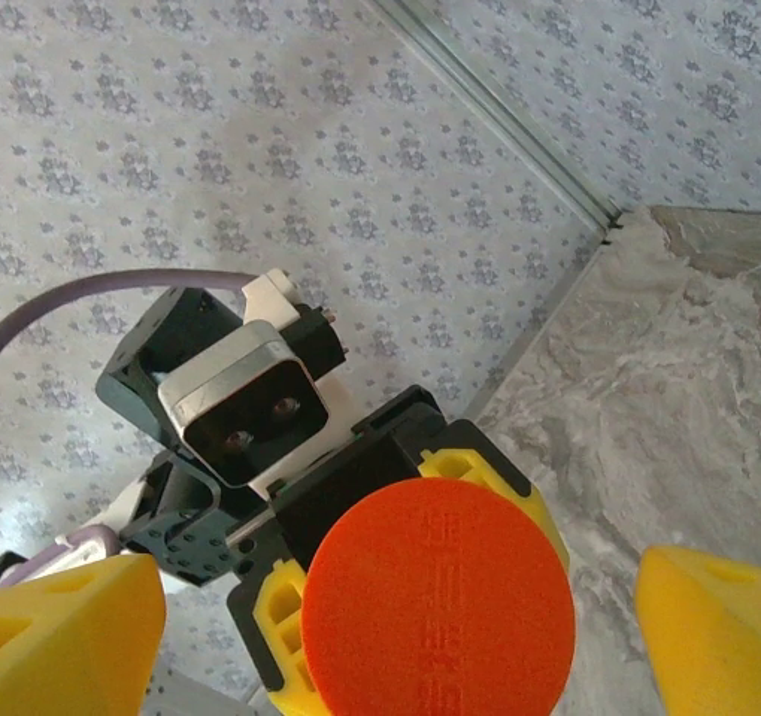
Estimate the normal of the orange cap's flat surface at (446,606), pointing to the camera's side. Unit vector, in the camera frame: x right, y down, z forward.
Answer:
x=-0.04, y=-0.52, z=-0.85
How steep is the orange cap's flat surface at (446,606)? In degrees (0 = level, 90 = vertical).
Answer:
51 deg.
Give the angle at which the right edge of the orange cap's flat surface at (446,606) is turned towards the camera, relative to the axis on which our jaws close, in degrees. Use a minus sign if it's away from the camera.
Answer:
1
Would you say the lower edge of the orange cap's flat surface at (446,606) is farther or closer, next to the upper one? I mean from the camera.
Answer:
Closer.
